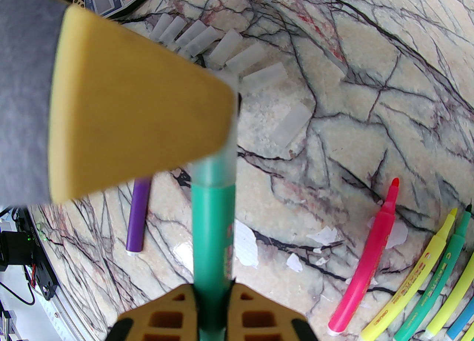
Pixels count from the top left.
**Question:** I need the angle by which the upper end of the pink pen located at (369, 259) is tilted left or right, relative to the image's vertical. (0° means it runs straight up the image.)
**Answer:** 23 degrees right.

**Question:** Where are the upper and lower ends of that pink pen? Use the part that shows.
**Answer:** (395, 177) and (330, 335)

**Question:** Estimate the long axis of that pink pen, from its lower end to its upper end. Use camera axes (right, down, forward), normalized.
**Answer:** x=0.32, y=-0.95, z=0.04

